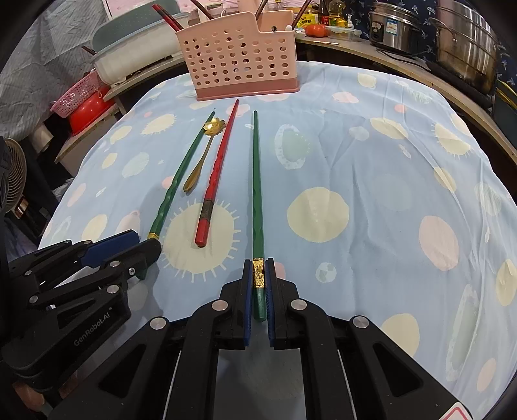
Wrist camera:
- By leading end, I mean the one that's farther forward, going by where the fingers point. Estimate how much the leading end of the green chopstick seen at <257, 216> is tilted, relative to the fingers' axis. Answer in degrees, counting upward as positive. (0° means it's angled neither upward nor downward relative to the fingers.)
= 40
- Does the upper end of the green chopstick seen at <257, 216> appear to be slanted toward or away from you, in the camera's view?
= Away.
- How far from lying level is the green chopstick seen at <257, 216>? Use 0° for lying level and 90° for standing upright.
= 2 degrees.
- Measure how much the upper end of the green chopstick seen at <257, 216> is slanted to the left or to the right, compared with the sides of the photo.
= 1 degree left.
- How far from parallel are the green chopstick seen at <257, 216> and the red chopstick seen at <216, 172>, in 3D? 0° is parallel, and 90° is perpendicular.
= 4 degrees.
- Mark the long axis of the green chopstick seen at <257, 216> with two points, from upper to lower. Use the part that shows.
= <255, 110> and <260, 321>
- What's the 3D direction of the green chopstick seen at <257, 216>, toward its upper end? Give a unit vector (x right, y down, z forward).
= x=-0.02, y=-0.79, z=0.61
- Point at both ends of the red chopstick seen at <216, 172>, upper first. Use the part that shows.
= <238, 99> and <199, 247>
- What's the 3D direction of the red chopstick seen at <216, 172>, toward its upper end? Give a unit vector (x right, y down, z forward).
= x=0.04, y=-0.81, z=0.59
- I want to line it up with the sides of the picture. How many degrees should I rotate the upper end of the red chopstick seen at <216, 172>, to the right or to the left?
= Turn it 15 degrees left.
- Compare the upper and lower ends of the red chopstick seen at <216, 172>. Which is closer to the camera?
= Lower.
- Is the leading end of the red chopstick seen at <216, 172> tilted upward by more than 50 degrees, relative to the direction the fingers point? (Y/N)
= N
